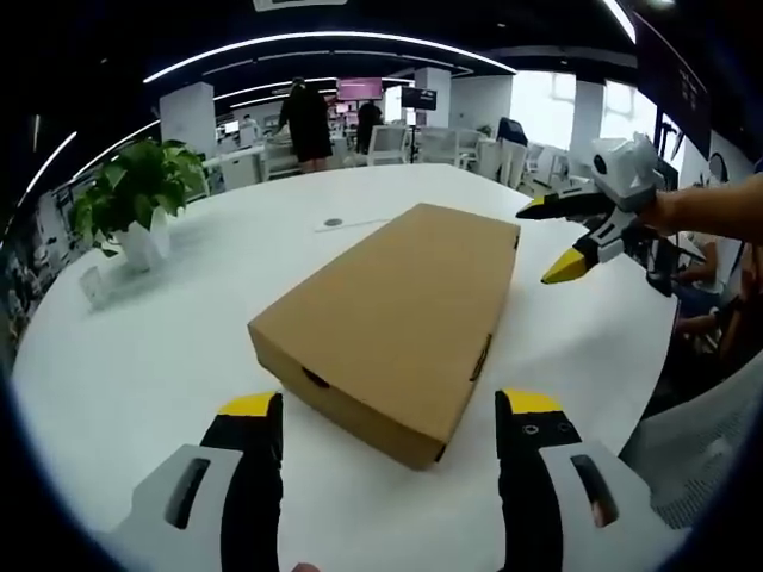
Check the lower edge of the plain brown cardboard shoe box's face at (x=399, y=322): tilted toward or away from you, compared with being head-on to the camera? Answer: toward
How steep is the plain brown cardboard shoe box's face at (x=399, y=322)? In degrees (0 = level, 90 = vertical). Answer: 1 degree
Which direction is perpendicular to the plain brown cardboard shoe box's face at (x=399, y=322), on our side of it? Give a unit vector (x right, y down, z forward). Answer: [-0.03, -0.80, -0.60]
